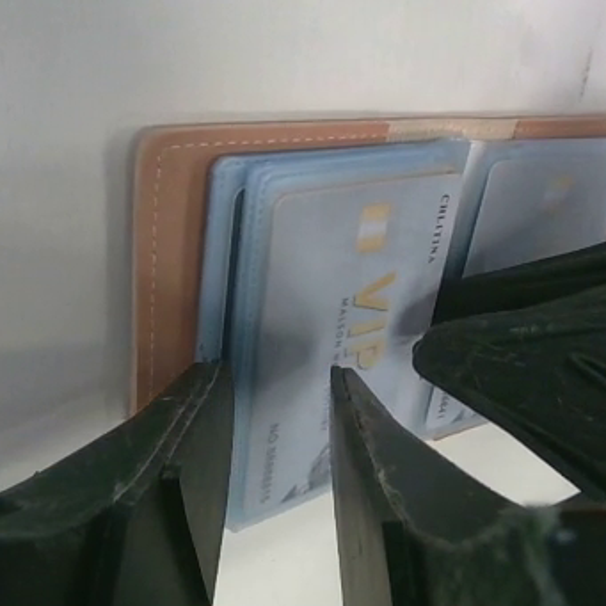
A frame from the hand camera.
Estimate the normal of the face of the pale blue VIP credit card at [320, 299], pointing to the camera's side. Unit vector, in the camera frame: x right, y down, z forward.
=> (0.56, 0.46, -0.69)
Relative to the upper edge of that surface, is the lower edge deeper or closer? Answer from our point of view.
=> deeper
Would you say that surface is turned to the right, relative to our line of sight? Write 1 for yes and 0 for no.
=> 1
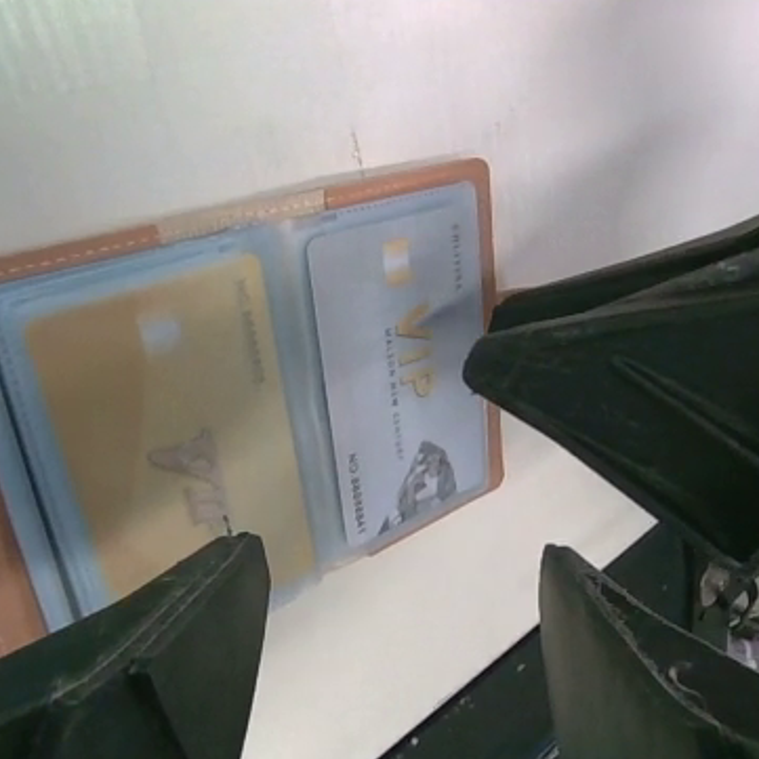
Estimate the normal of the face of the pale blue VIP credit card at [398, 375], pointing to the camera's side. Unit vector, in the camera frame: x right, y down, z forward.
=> (0.65, 0.21, -0.73)
